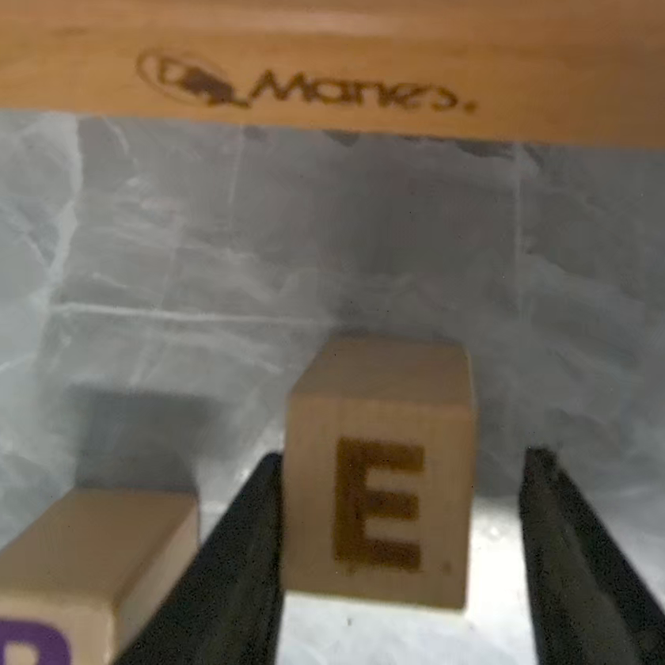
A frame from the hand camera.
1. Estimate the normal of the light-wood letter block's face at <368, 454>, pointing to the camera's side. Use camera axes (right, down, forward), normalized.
x=-0.17, y=0.23, z=-0.96
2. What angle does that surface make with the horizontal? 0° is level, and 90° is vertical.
2 degrees
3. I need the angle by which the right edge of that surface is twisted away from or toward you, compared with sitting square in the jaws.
4 degrees toward me
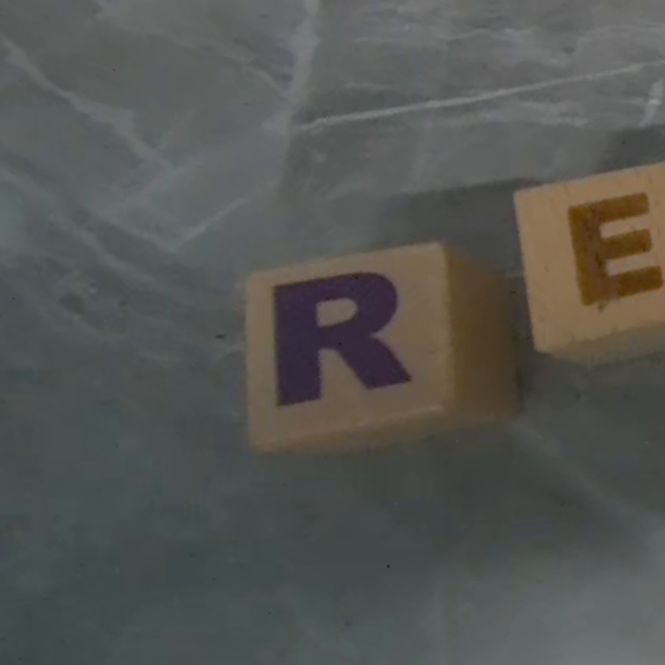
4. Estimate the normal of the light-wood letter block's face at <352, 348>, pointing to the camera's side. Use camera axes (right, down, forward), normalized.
x=-0.43, y=-0.13, z=-0.89
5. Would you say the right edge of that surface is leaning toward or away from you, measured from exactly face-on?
toward me
